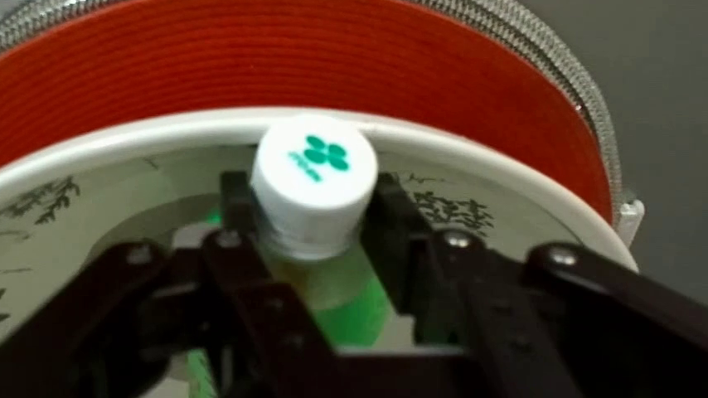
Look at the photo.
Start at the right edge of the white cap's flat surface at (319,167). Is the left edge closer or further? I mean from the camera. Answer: Closer
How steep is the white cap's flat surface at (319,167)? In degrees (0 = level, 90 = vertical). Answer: 76°
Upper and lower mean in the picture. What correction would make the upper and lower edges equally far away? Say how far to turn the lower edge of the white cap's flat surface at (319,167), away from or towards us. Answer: Turn it away from us by 39°
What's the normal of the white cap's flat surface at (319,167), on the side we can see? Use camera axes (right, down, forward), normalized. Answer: x=0.23, y=-0.58, z=-0.78
